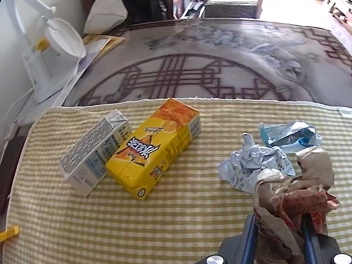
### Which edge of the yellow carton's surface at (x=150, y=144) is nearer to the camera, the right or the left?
The right edge

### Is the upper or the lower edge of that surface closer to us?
The lower edge

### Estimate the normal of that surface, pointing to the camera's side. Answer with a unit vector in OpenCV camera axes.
x=-0.17, y=-0.66, z=-0.73

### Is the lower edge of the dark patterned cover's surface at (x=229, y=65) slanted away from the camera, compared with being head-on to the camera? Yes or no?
No

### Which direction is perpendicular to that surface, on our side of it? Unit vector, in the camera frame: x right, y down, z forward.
x=-0.17, y=-0.65, z=-0.74

